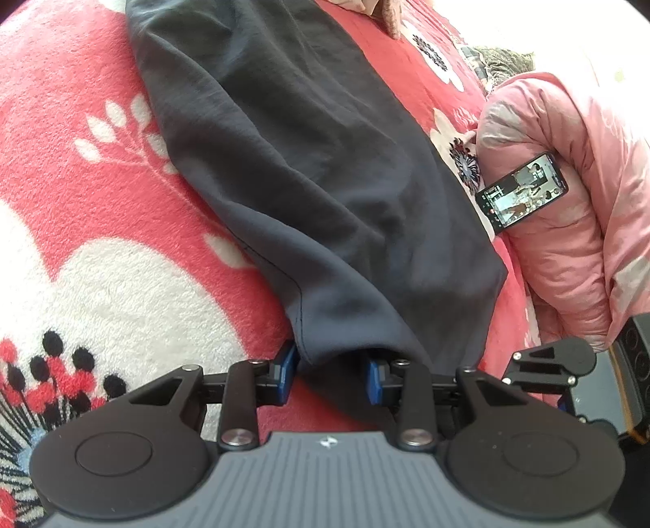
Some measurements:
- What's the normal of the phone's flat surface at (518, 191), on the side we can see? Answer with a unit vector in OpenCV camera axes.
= x=-0.47, y=0.32, z=-0.82
